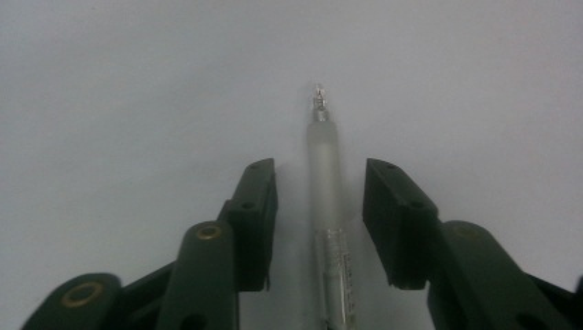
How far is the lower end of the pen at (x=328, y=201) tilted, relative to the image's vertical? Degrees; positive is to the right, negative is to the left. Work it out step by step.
Ends: lower (x=339, y=329); upper (x=318, y=85)
Result: 5

